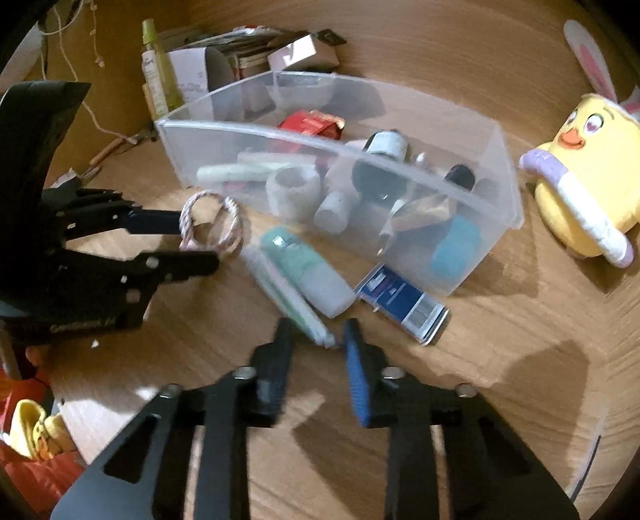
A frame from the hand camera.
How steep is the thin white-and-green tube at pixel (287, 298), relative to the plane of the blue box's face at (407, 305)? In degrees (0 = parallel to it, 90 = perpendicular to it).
0 deg

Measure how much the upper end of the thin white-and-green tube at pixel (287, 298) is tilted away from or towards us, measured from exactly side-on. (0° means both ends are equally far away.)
Away by 30 deg

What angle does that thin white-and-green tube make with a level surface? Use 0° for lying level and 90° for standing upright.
2 deg

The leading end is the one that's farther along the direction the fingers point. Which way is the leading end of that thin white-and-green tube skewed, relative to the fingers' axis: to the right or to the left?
Left

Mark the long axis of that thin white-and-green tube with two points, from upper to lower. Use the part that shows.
(243, 248) and (333, 347)

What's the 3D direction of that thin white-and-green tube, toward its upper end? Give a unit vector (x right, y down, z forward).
[-0.66, -0.59, 0.48]

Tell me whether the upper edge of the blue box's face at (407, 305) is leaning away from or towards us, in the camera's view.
Away

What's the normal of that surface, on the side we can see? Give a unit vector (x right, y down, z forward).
[-0.01, -0.62, -0.79]

